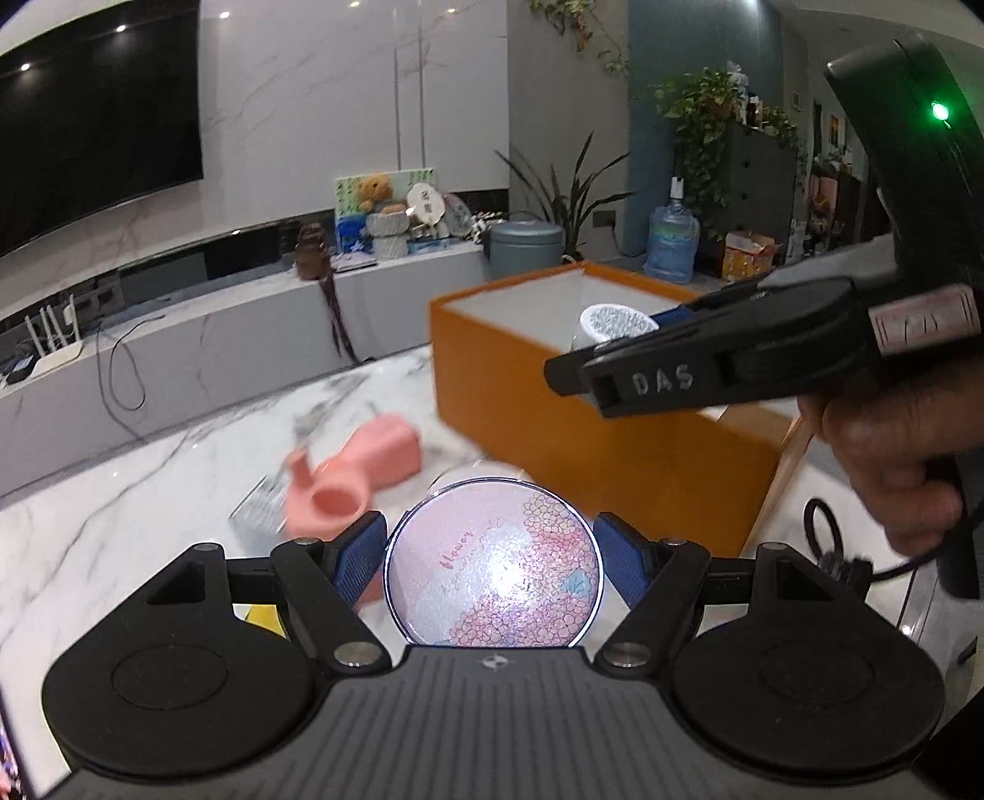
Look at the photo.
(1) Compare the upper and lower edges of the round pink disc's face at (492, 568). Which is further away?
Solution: the upper edge
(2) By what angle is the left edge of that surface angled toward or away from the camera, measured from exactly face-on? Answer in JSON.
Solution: {"direction": "away", "degrees": 3}
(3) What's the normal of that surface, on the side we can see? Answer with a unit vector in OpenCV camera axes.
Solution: [-0.06, -0.62, -0.78]
